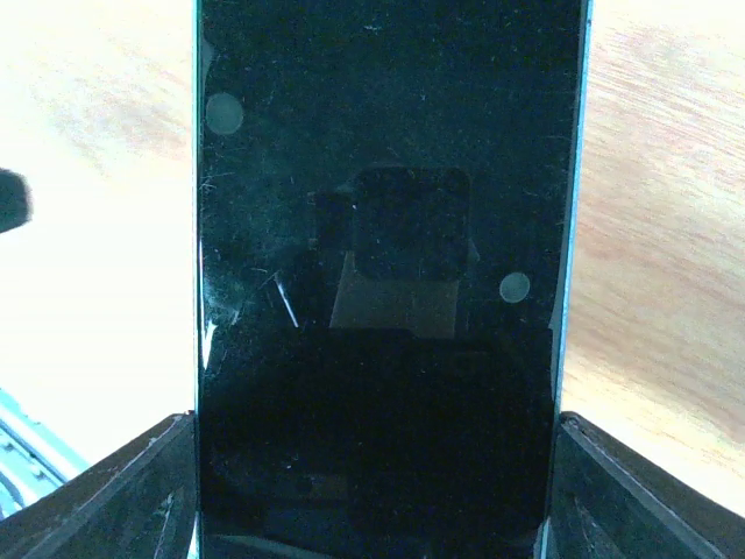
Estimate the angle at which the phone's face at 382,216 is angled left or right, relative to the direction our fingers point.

1 deg left

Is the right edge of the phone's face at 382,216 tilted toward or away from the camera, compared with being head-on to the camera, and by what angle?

0 deg

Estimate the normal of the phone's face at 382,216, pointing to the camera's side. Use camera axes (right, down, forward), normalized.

[-0.02, 0.12, -0.99]

